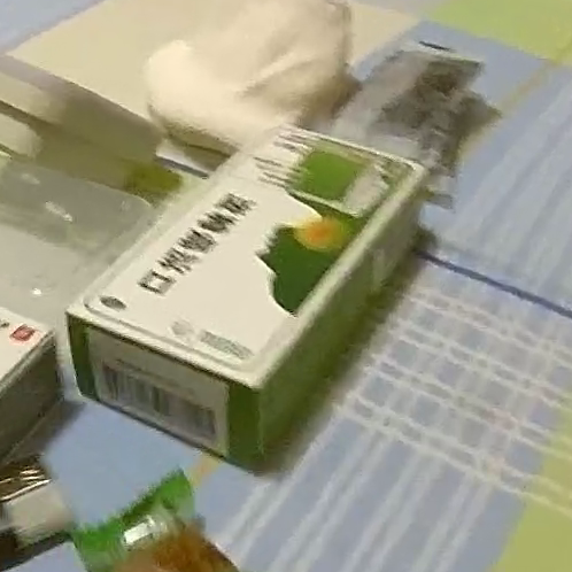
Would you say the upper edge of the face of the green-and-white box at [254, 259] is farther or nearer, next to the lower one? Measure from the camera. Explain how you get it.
Normal (right, down, forward): x=0.05, y=-0.77, z=-0.64
Result: farther
